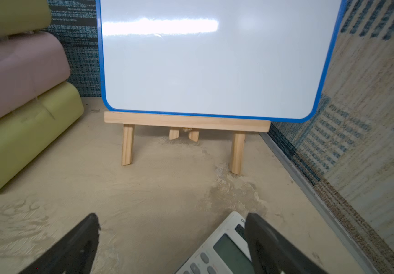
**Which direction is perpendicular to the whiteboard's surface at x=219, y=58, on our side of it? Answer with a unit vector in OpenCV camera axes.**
(0.13, 0.28, -0.95)

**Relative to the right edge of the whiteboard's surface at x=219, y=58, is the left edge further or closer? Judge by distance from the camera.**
Closer

